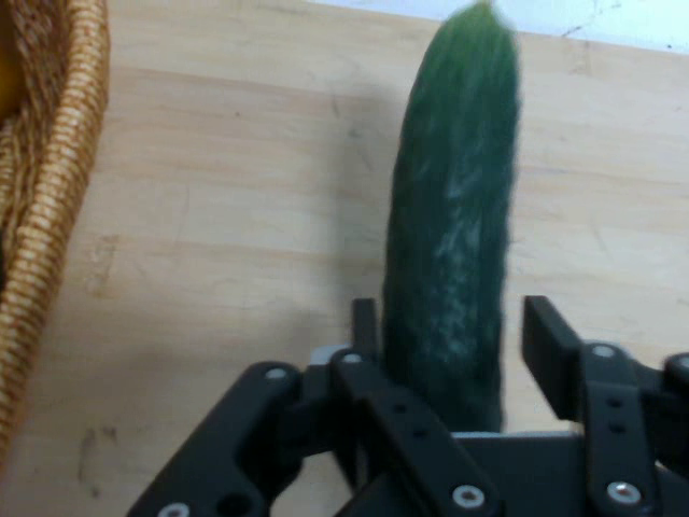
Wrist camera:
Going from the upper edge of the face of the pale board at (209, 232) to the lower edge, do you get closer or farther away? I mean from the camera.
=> Closer.
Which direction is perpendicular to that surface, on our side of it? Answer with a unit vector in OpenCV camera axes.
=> (0.15, -0.35, -0.92)
